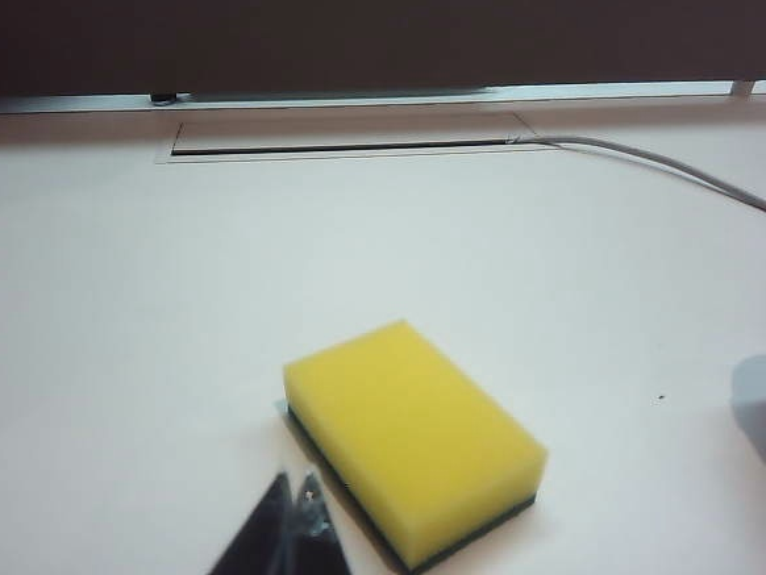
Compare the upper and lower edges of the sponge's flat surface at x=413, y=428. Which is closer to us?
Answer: the lower edge
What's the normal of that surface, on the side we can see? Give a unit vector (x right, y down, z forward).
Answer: x=0.03, y=-0.82, z=-0.57
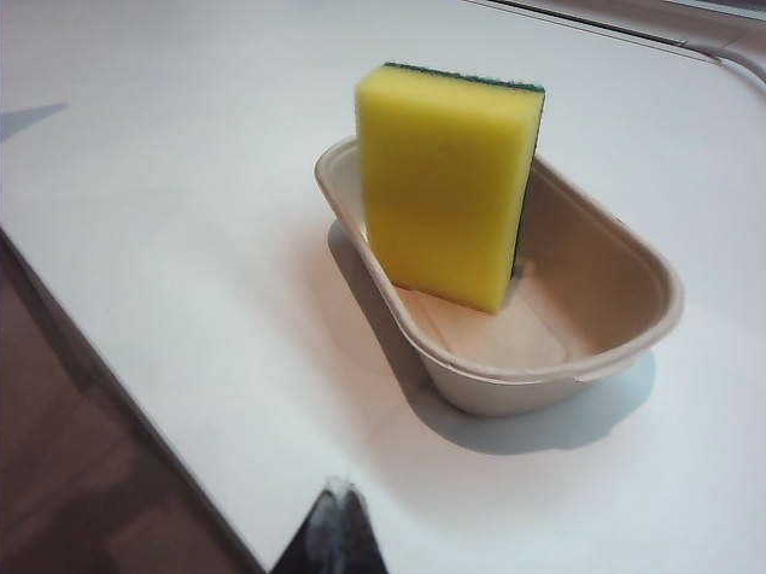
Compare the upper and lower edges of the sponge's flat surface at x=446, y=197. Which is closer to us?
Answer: the upper edge
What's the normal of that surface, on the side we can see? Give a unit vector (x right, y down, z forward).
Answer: x=-0.43, y=0.64, z=-0.63
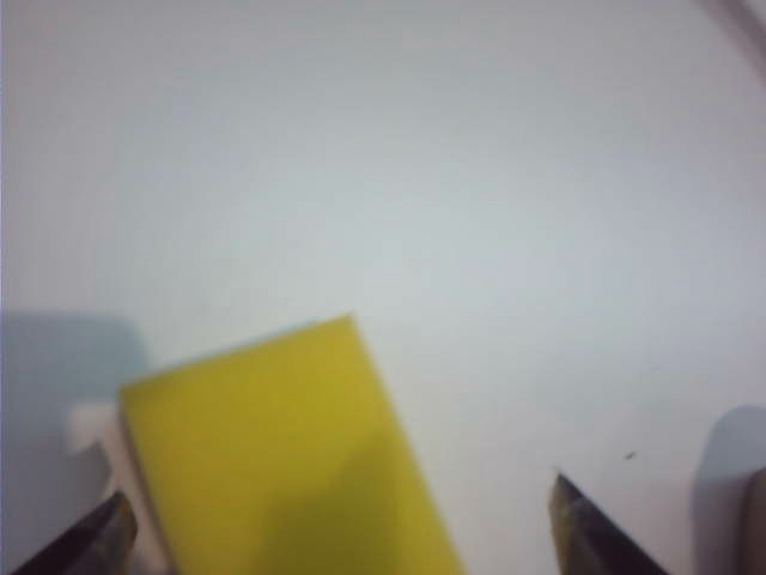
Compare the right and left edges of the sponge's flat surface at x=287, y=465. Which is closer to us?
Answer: the left edge
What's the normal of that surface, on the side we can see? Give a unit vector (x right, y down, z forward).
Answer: x=0.32, y=-0.34, z=-0.88
